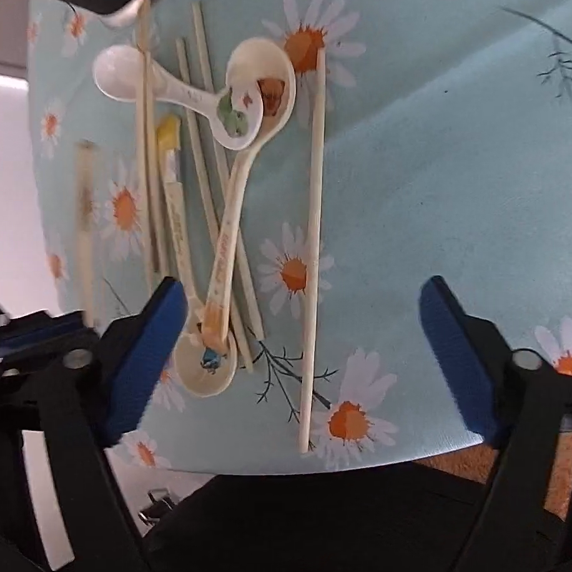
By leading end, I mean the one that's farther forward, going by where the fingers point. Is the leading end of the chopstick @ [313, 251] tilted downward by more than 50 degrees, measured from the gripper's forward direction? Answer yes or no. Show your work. Ends: upper [320, 47]; lower [303, 453]
Axis, lower to upper (right, down, forward): [0.03, -0.97, -0.24]
Fingers: [0.03, -0.50, 0.87]
Result: No
